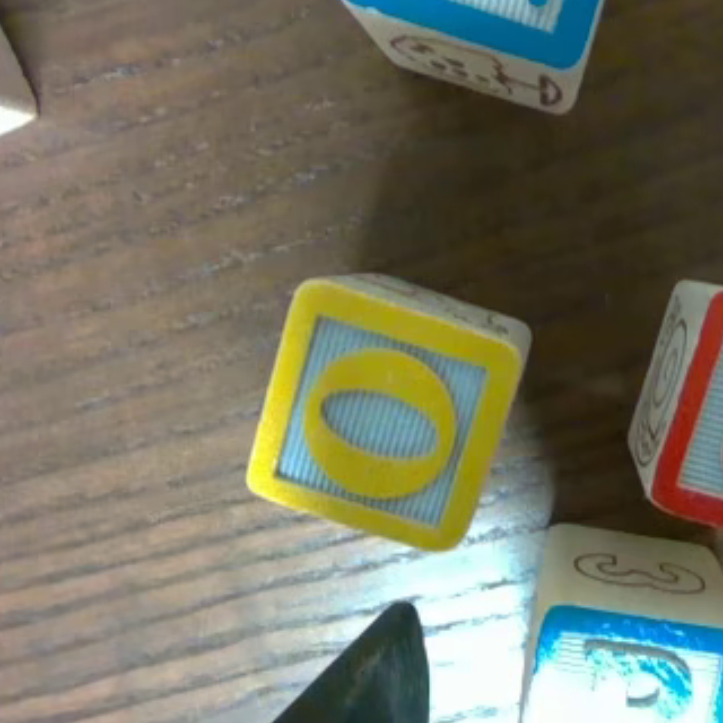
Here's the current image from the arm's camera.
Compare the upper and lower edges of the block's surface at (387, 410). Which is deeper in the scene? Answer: Lower.
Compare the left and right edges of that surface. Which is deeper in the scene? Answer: Left.
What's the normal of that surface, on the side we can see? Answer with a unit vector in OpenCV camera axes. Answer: [-0.26, 0.14, -0.95]
